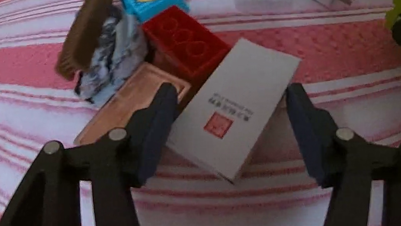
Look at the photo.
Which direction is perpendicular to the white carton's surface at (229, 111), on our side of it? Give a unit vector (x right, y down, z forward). [-0.18, -0.44, -0.88]
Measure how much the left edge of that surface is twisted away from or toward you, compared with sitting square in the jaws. away by 5°
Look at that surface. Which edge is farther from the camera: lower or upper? upper
